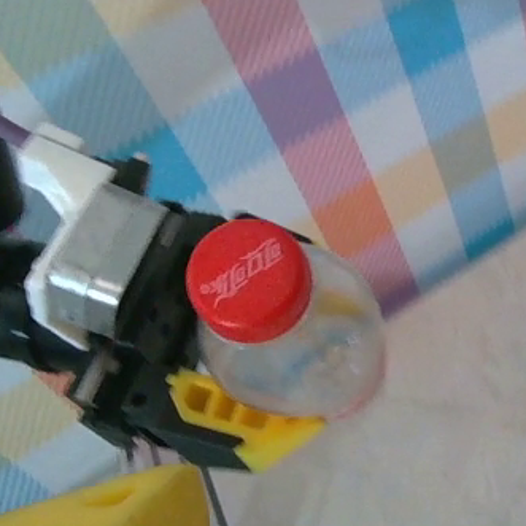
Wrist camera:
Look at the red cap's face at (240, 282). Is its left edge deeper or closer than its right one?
Deeper.
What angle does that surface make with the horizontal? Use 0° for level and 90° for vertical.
32°.
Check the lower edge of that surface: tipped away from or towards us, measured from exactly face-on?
Towards.
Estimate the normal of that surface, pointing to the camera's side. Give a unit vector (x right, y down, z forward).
[-0.48, -0.27, -0.84]
